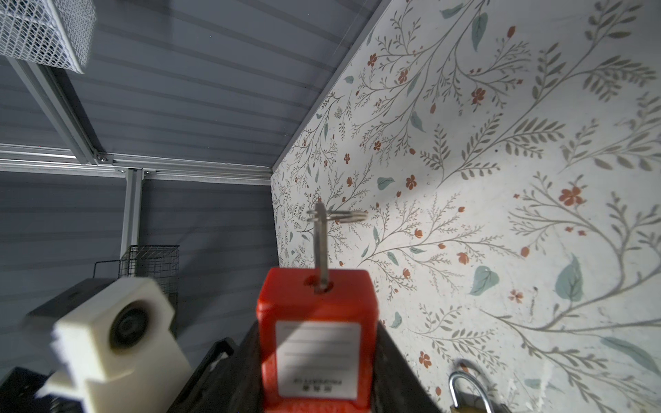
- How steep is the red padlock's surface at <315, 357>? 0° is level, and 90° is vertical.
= 58°
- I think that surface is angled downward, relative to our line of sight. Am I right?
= yes
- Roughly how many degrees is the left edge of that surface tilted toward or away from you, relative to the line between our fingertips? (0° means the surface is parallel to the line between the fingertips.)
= 3° away
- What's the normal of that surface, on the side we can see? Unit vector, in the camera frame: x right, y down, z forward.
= [0.00, 0.24, -0.97]
